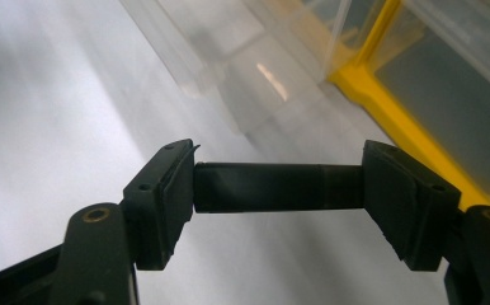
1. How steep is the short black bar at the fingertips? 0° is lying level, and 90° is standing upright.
4°.
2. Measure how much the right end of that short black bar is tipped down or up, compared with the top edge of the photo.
1° down.
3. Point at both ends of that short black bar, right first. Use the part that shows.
(362, 190) and (194, 186)
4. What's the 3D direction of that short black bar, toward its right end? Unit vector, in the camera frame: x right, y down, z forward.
x=1.00, y=0.02, z=-0.01
